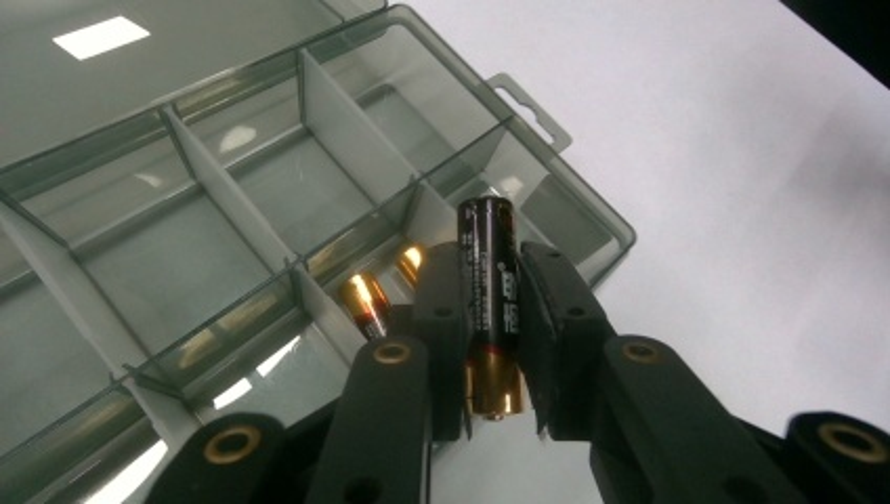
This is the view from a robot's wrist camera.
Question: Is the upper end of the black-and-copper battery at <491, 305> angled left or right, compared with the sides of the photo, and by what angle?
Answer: left by 2 deg

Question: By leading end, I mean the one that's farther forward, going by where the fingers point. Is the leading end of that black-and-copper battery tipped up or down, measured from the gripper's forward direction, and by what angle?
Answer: up by 63 deg

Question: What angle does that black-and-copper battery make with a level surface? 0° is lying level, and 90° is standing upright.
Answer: 13 deg

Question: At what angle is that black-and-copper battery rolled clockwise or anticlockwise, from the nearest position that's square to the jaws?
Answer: anticlockwise by 1 deg

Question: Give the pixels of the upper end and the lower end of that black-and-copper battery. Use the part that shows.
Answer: <487, 197> and <495, 419>

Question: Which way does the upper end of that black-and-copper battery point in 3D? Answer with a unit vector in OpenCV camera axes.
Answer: (-0.02, -0.99, 0.17)

